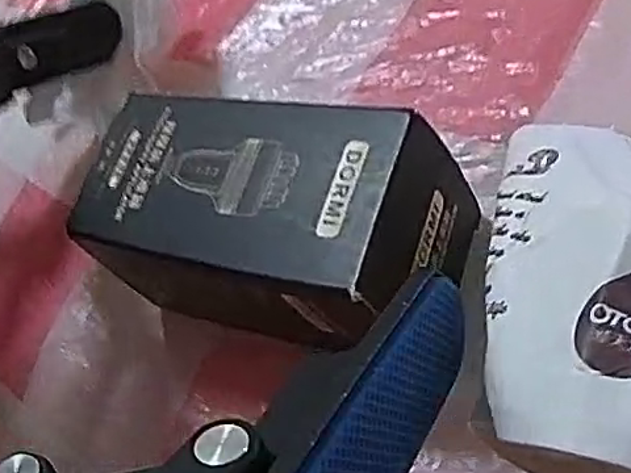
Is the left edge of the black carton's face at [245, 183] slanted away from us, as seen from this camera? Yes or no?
yes
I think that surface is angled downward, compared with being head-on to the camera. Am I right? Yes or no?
no
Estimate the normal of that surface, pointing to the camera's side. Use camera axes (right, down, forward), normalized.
(-0.47, -0.46, -0.75)
